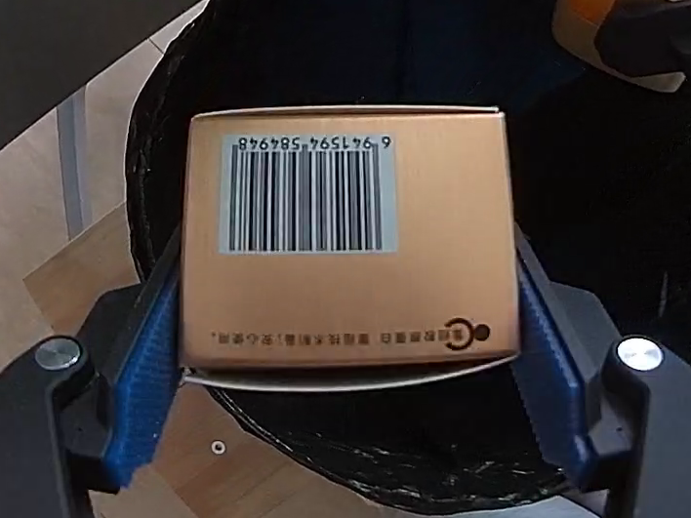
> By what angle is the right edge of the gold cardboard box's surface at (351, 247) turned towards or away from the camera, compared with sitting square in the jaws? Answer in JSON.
{"direction": "away", "degrees": 2}
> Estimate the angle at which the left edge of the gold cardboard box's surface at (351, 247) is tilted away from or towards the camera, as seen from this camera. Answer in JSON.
{"direction": "towards", "degrees": 3}
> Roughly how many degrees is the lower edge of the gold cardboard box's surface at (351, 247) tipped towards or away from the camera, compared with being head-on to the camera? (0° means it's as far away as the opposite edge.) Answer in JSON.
{"direction": "towards", "degrees": 10}
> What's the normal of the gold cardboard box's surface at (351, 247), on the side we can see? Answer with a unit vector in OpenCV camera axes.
x=0.04, y=-0.16, z=-0.99
